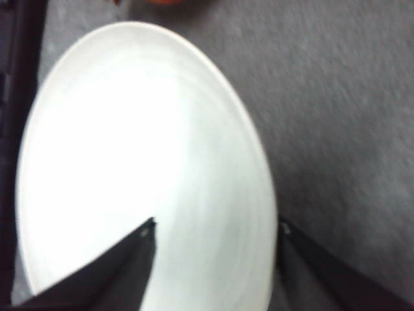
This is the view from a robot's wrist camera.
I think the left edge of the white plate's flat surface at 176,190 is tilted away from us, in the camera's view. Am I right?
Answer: Yes
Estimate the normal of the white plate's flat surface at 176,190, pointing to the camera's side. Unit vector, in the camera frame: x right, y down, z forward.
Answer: (-0.59, -0.03, -0.81)
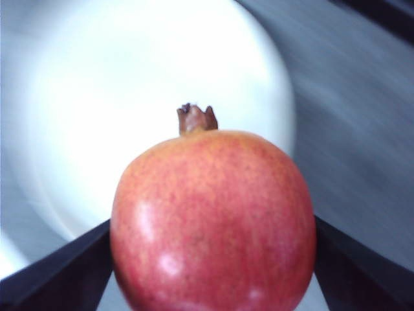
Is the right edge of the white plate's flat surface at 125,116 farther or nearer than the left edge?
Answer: Nearer
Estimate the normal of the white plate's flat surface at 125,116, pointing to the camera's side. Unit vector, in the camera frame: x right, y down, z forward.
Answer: (-0.25, -0.03, -0.97)
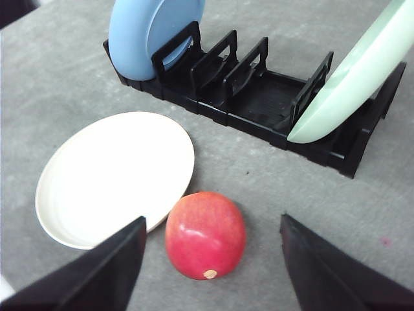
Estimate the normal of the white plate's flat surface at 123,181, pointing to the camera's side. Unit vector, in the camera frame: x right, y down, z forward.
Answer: (-0.18, -0.60, -0.78)
